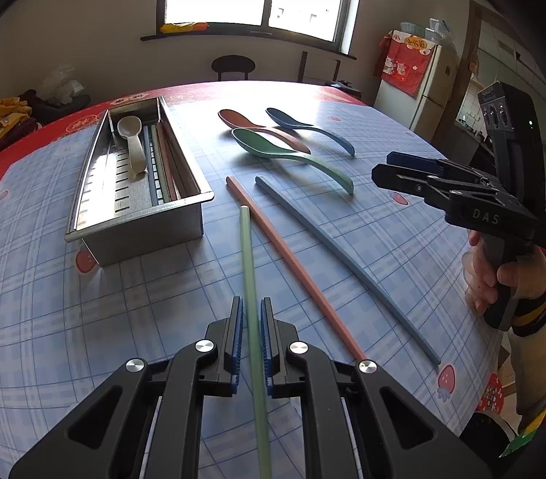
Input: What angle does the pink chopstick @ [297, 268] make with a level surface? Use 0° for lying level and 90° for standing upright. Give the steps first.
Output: Ends: upper [227, 177]; lower [363, 361]
Axis, lower to upper (right, down, forward): (-0.53, -0.70, 0.48)
Up: (0.17, -0.64, -0.75)
Result: 0°
